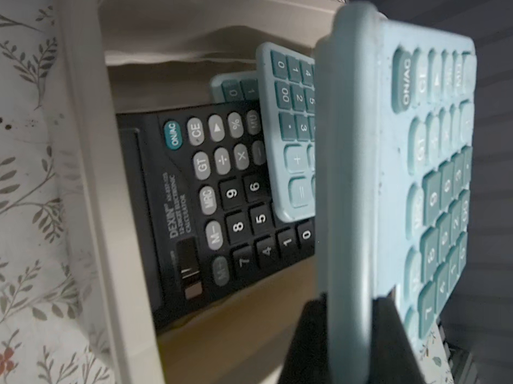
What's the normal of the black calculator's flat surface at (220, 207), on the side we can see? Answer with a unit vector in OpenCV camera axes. (0.43, -0.01, -0.90)
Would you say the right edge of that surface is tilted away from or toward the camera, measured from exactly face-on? away
